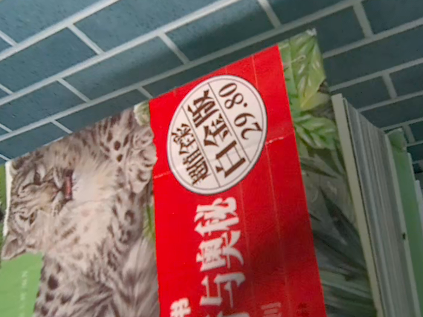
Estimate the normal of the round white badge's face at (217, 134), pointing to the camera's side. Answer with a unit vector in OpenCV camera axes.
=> (-0.60, -0.32, -0.74)
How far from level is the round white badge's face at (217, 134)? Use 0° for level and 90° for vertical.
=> 9 deg
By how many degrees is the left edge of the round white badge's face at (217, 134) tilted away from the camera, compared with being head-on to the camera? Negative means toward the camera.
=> 39
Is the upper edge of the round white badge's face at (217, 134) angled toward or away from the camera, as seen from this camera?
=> away
